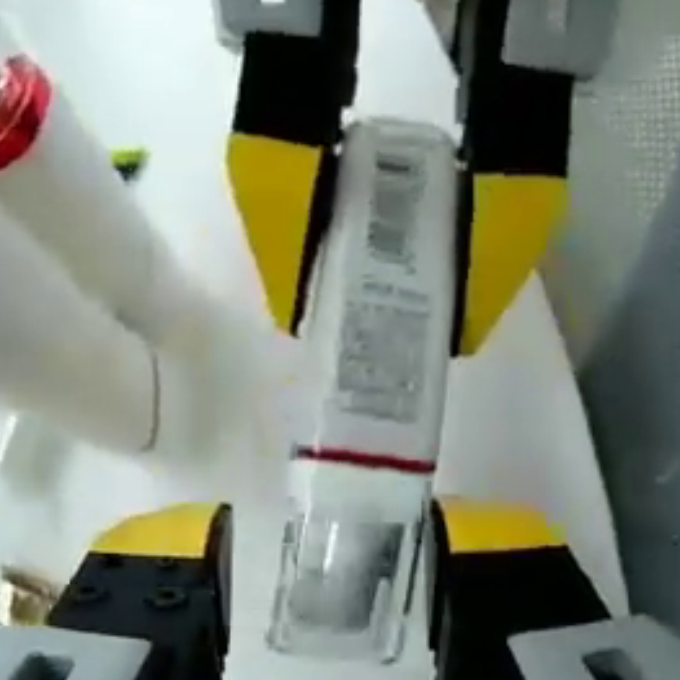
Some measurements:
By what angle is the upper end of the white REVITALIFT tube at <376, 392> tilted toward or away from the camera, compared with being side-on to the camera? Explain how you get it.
Ends: upper <408, 121>; lower <331, 658>
Axis, lower to upper (right, down, forward): (0.15, -0.95, 0.29)
Result: Away by 15°

